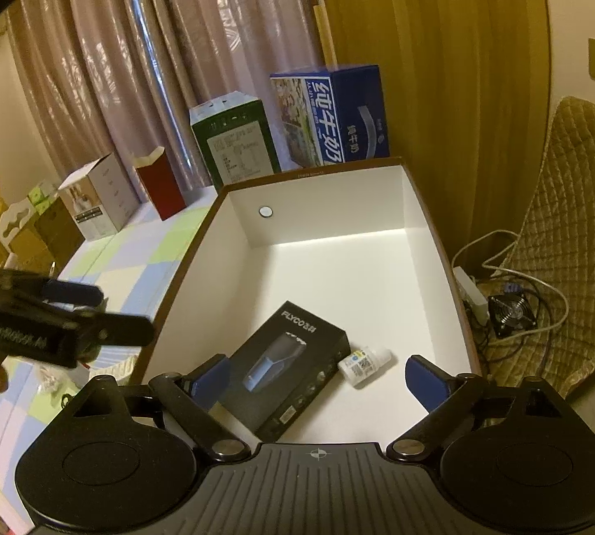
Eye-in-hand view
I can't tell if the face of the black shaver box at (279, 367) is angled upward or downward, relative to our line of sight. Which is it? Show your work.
Normal (right, down, forward): (-0.22, -0.73, -0.65)
Result: Upward
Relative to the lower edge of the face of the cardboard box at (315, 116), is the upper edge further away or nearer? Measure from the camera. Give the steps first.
Normal (right, down, forward): (-0.89, 0.43, -0.18)
Result: Nearer
